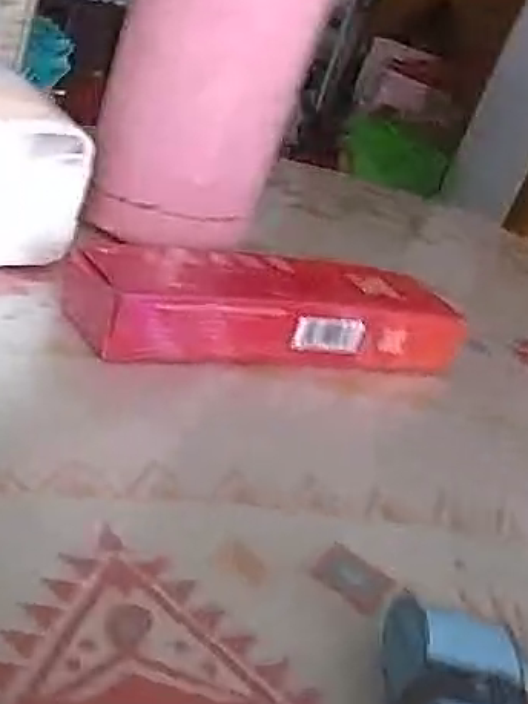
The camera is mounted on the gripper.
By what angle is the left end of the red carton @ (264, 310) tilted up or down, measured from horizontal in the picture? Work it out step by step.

Ends: left (61, 299); right (465, 339)
Result: up by 6°

